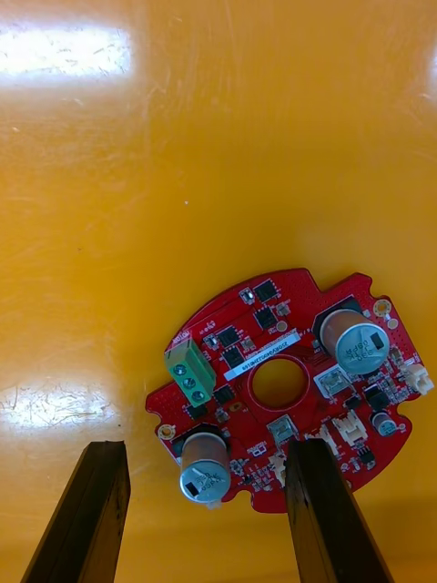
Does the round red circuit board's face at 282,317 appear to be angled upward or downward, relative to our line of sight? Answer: down
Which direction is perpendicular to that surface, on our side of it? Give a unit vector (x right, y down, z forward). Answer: [0.05, 0.22, -0.97]
